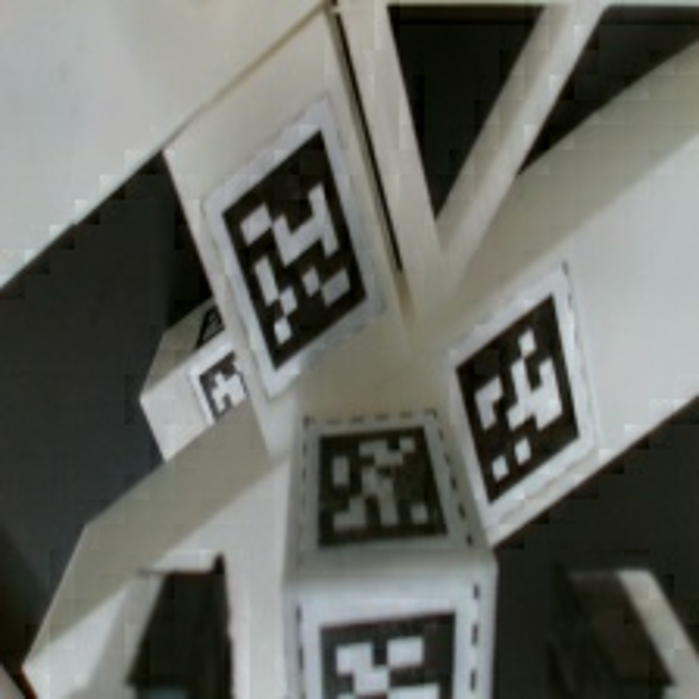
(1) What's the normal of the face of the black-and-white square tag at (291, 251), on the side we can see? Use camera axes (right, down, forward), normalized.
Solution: x=0.04, y=0.39, z=-0.92
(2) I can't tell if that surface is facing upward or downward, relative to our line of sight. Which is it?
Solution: Down
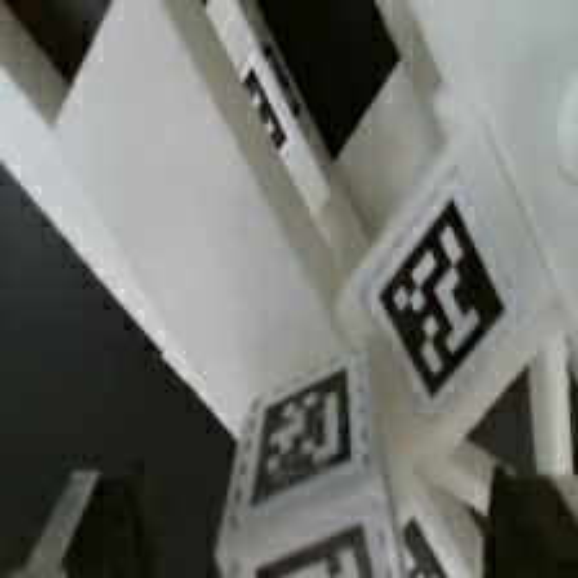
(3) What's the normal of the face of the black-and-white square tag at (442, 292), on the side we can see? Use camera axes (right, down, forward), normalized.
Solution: x=-0.09, y=0.37, z=-0.92
